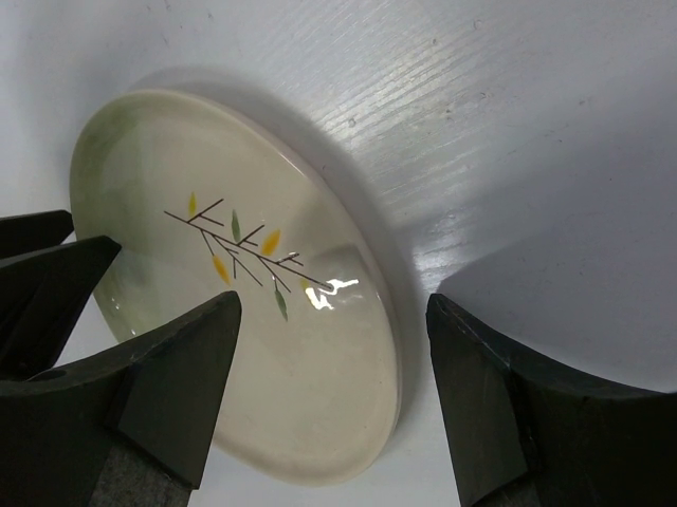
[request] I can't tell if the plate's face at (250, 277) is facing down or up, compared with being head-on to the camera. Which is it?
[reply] Down.
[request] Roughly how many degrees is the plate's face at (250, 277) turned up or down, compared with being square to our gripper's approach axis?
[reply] Up by 21 deg.
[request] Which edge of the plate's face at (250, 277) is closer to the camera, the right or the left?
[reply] Right.
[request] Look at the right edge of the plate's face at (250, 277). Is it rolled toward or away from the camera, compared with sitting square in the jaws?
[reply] Toward.
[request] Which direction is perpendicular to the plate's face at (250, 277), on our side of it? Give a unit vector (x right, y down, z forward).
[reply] (-0.48, 0.44, -0.76)
